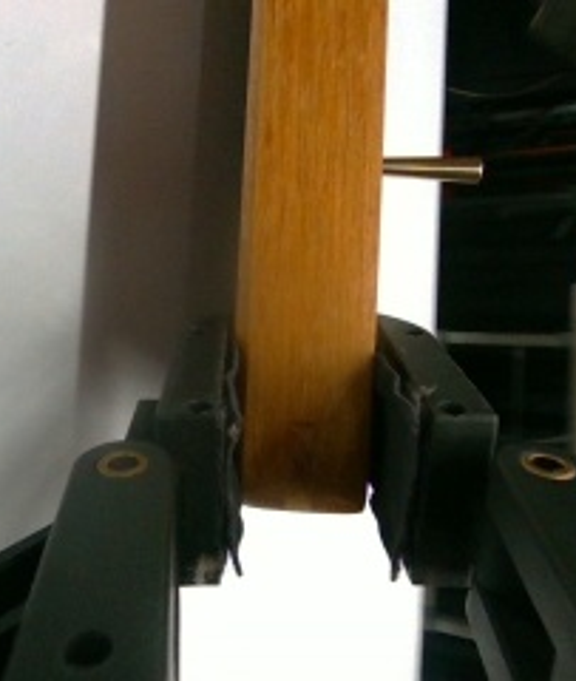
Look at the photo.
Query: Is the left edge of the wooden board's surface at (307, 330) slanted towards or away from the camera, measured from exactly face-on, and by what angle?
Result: towards by 6°
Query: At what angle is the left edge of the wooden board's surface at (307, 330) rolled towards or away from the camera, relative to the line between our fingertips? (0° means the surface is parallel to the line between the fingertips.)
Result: away by 1°
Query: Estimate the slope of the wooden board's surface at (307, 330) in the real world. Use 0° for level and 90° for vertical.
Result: 62°
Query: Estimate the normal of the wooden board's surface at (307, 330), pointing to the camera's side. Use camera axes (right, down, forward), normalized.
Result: [0.07, -0.06, -1.00]
